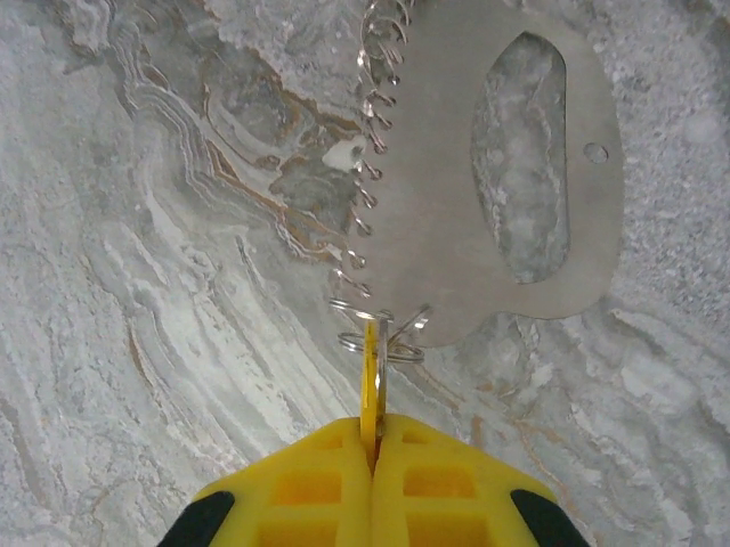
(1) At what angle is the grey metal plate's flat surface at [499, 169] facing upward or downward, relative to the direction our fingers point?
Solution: 33 degrees upward
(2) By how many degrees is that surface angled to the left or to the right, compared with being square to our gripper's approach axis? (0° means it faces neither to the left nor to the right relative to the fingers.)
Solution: 6 degrees to the left
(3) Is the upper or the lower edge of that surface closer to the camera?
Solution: the lower edge
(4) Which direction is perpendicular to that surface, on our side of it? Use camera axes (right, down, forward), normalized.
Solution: (-0.10, -0.14, -0.99)
